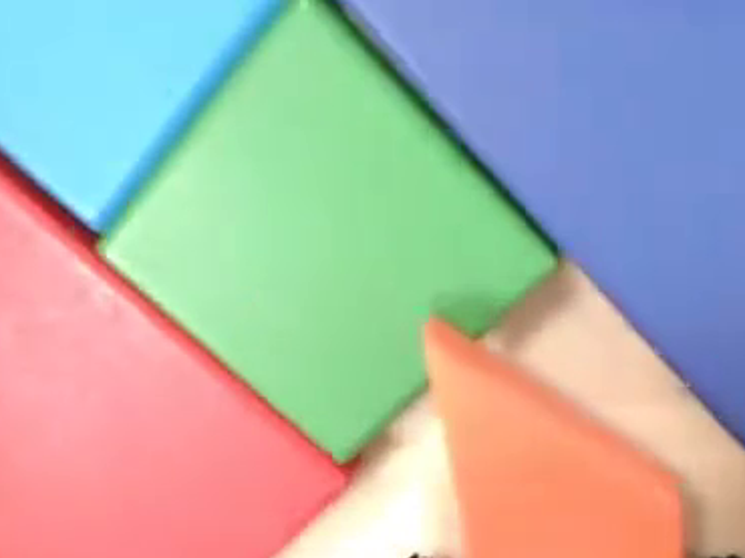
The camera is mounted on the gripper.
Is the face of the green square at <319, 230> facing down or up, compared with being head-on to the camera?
down
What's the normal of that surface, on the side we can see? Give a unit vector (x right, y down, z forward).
(-0.19, 0.28, -0.94)
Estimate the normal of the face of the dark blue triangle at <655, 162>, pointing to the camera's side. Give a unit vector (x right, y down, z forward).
(-0.18, 0.25, -0.95)
